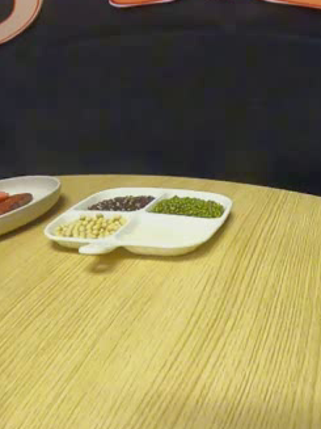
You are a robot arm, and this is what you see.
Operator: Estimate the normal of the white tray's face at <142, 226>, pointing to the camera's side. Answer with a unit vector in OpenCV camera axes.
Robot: [-0.08, -0.93, -0.37]
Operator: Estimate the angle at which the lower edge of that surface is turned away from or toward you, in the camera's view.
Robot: 67° toward
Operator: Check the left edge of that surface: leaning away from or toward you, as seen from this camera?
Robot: away
